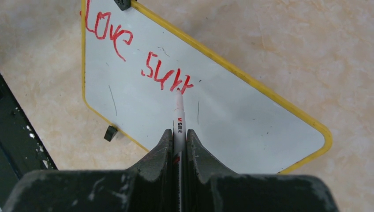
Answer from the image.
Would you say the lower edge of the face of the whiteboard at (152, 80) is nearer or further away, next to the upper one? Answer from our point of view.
Further away.
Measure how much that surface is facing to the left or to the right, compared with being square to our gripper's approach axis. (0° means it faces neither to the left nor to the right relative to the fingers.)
26° to the left.
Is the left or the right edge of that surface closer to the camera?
The right edge.
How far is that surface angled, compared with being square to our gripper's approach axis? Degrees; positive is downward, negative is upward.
-13
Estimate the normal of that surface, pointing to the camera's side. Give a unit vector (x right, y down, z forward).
[-0.43, 0.53, -0.73]
